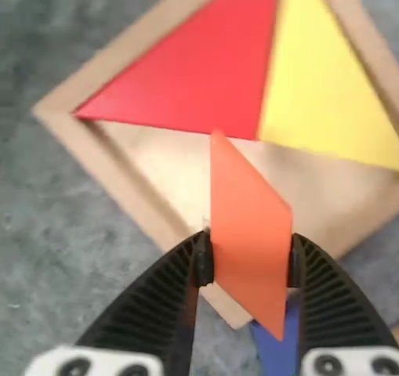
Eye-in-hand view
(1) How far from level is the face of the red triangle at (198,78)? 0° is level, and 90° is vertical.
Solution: 3 deg.
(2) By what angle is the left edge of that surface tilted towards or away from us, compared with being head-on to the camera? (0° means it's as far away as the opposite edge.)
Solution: 3 deg away from us.
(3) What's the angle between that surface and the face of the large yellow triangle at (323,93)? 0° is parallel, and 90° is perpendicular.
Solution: 3 deg.
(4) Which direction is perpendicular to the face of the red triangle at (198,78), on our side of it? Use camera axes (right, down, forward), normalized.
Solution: (-0.05, 0.24, -0.97)
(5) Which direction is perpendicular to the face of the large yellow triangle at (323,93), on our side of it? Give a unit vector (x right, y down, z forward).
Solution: (-0.01, 0.23, -0.97)
